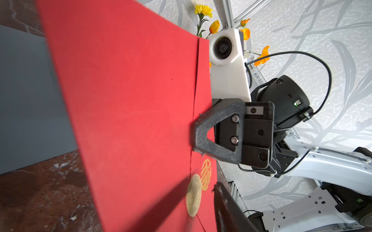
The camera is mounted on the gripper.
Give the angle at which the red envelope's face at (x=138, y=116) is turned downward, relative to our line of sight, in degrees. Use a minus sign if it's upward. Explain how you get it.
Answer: Normal (right, down, forward): (0.83, 0.07, -0.55)
Result: 5
